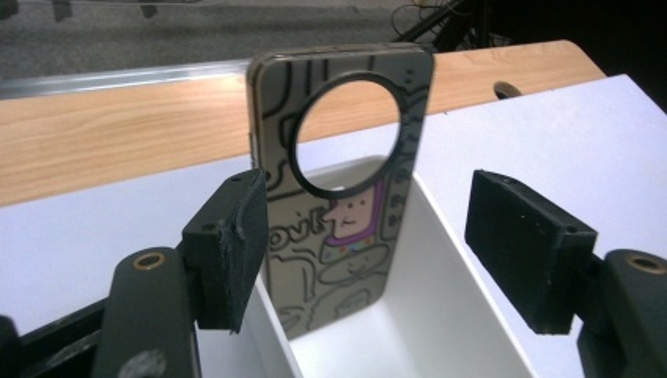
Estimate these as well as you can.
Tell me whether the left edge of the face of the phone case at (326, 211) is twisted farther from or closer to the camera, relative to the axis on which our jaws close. closer
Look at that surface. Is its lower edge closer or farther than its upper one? farther
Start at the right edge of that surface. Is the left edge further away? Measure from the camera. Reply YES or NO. NO
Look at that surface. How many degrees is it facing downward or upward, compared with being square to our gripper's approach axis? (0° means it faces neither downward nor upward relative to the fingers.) down by 18 deg
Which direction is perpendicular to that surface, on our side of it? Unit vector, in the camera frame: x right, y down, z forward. x=0.45, y=0.53, z=-0.72
